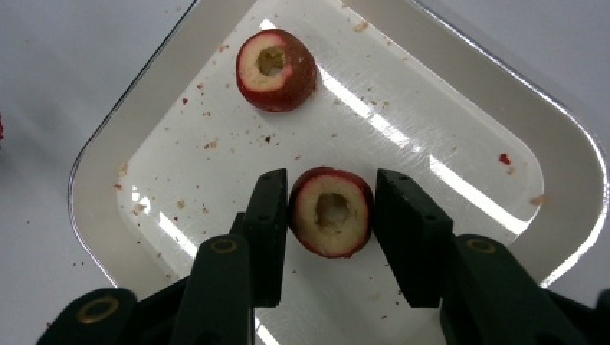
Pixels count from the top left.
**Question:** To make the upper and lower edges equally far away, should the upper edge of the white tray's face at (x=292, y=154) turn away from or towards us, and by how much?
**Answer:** turn it towards us by 6 degrees

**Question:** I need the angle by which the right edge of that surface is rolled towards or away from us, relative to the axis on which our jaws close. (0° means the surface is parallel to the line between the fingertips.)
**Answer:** towards us by 14 degrees

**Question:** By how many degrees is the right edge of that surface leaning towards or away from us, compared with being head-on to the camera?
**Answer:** towards us by 16 degrees

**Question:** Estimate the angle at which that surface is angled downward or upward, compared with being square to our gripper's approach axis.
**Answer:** upward by 20 degrees

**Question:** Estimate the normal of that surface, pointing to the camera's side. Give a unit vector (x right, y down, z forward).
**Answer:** (-0.24, -0.04, -0.97)

